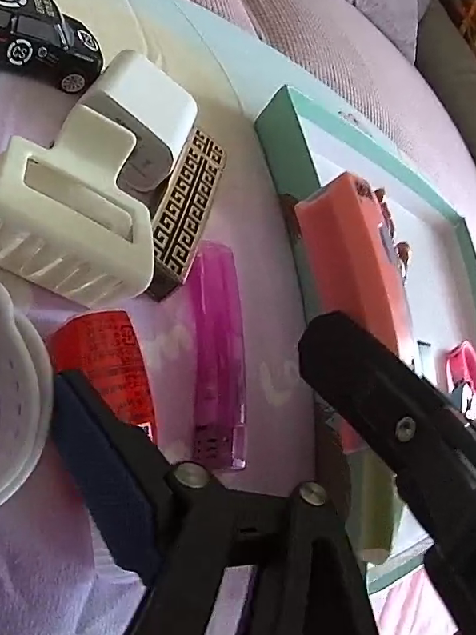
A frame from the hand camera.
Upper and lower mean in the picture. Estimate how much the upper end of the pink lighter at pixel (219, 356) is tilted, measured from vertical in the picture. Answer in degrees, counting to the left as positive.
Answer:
2
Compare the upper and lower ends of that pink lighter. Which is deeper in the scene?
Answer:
the upper end
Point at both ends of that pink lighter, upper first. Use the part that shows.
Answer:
(208, 241) and (217, 471)
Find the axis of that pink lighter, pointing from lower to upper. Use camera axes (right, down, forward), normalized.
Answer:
(-0.12, -0.92, 0.36)
